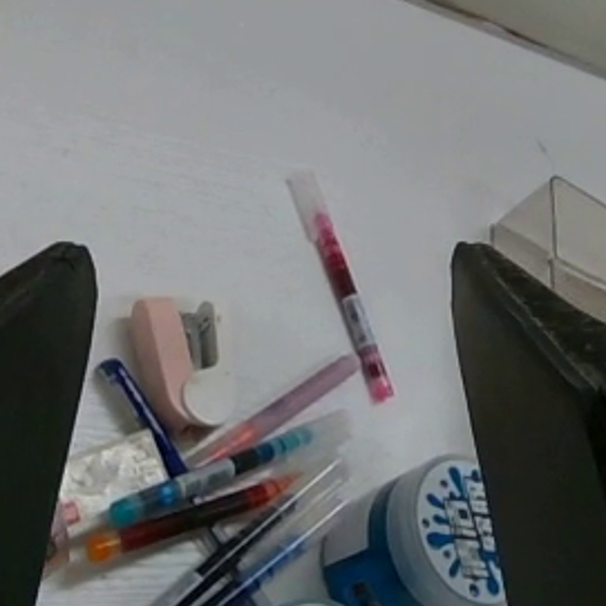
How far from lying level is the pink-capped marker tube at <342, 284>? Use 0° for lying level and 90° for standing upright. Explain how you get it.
Ends: upper <298, 173>; lower <387, 400>
Axis, lower to upper (right, down, forward): [-0.32, -0.88, 0.36]
Up: [0.51, -0.46, -0.73]
Result: 1°
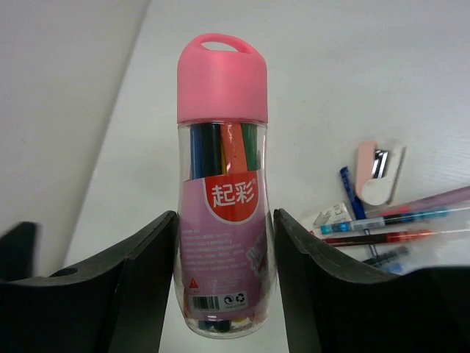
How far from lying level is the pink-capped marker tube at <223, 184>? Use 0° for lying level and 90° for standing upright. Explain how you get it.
Ends: lower <224, 338>; upper <222, 34>
Axis, upper to lower (right, down, forward): [0.00, 1.00, 0.05]
Up: [-0.52, -0.19, -0.83]
Result: 14°
